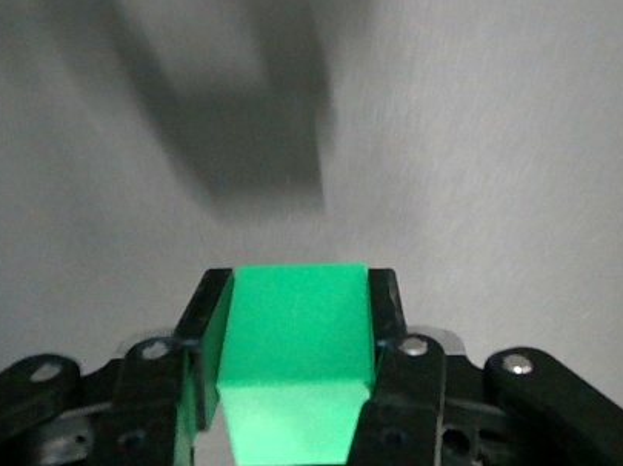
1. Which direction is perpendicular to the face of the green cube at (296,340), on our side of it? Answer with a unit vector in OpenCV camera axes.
(-0.06, -0.72, -0.69)
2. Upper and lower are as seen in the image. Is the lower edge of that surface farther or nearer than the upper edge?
Nearer
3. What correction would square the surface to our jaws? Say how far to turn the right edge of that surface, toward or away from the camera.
Turn it 1 degree away from the camera
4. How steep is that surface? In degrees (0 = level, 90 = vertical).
90 degrees
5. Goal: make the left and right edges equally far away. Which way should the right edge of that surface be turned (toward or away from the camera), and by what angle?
Turn it 6 degrees away from the camera
